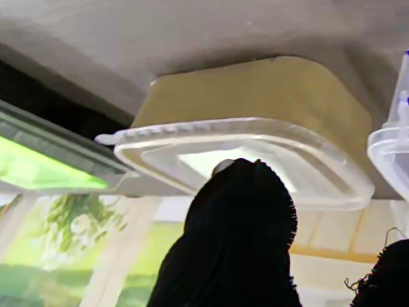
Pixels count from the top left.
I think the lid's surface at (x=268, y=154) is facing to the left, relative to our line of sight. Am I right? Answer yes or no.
Yes.
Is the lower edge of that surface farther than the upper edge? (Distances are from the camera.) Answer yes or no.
Yes.
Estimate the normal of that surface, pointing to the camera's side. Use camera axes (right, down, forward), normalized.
x=-0.33, y=0.90, z=-0.28
